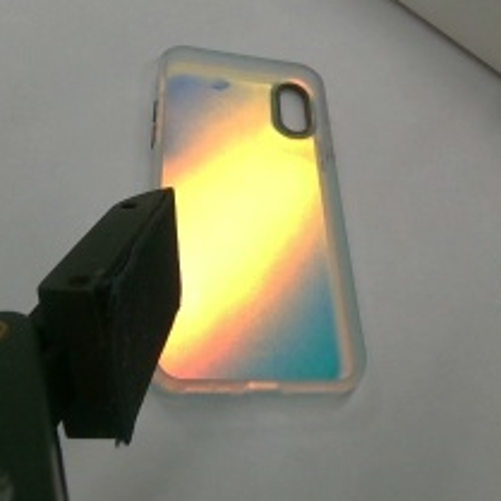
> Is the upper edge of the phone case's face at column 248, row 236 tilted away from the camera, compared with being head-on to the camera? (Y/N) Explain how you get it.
Normal (right, down, forward): (0.23, -0.45, -0.86)
Result: Y
